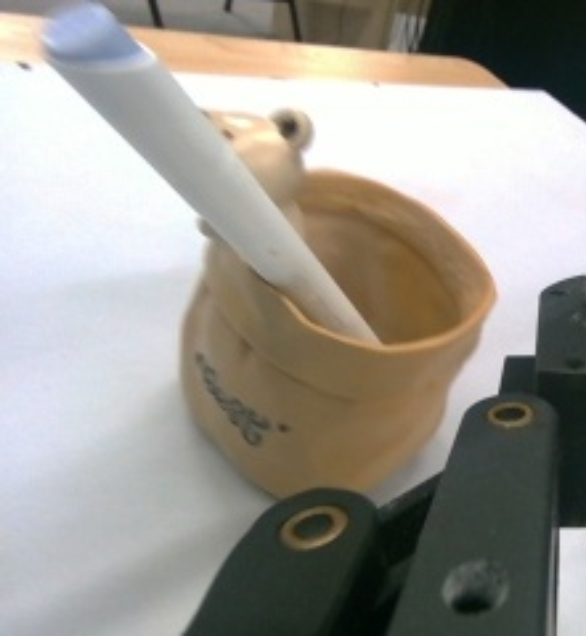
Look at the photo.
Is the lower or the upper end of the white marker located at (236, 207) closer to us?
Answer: the upper end
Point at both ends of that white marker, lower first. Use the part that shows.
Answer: (368, 348) and (56, 14)
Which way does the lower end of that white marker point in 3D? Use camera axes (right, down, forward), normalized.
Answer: [0.46, 0.47, 0.75]
